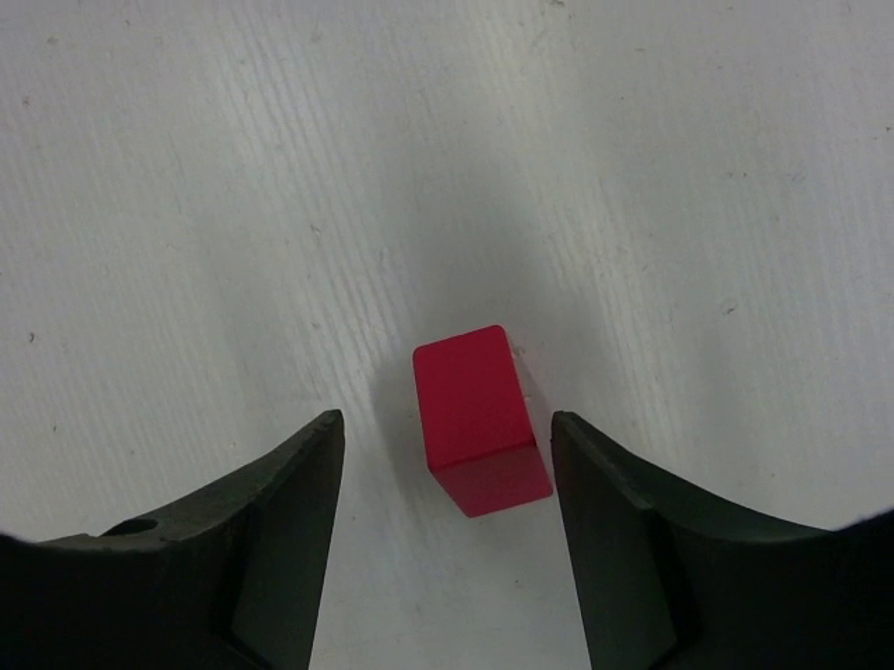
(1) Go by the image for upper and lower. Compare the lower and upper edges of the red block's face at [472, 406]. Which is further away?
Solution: upper
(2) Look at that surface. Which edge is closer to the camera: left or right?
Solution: right
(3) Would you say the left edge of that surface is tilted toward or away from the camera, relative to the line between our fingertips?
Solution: away
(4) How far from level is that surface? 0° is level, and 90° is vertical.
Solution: 33 degrees
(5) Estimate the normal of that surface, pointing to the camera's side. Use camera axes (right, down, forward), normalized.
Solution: [-0.24, -0.42, -0.87]
